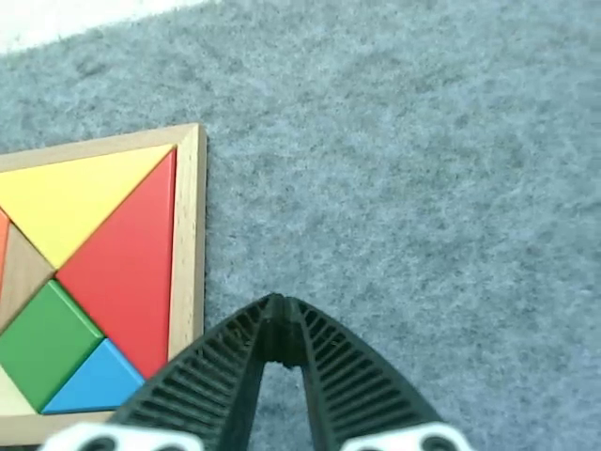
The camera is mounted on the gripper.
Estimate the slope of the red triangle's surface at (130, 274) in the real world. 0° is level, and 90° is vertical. 1 deg
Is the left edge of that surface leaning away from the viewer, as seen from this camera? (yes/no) yes
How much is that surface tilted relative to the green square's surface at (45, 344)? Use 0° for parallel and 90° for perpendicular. 1 deg
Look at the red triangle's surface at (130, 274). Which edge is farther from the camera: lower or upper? the upper edge
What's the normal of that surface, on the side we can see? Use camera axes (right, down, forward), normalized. [-0.20, -0.31, -0.93]
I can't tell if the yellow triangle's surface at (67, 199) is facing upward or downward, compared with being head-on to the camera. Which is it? upward
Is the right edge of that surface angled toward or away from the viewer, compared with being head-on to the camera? toward the viewer
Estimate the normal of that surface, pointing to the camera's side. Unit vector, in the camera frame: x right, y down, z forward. [-0.20, -0.31, -0.93]
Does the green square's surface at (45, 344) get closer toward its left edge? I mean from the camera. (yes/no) no
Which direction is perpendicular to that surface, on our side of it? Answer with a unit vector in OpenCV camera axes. [-0.22, -0.29, -0.93]
